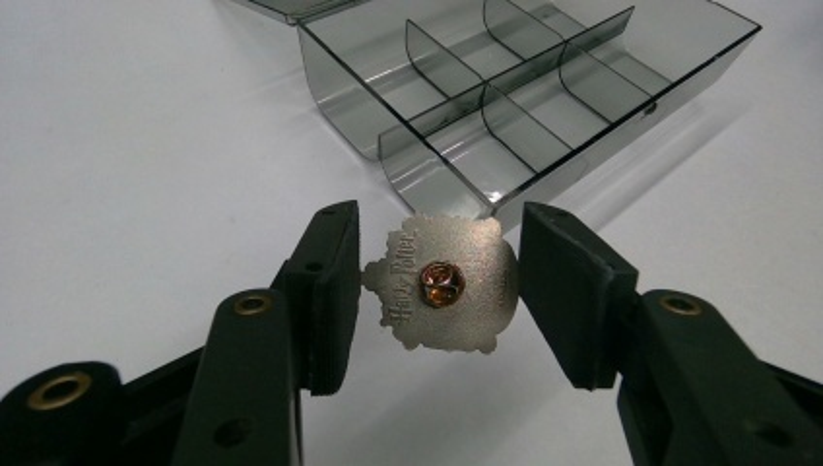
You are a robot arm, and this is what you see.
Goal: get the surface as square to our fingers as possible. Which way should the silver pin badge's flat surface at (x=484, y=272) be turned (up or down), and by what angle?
Turn it down by 23°
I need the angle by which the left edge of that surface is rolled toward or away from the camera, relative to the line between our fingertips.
Away from the camera by 3°
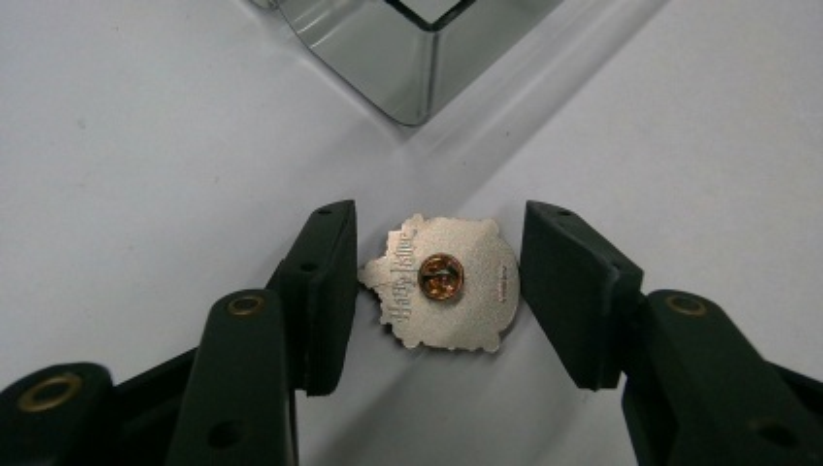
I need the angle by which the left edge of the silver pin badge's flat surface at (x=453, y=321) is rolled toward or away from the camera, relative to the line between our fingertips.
0°
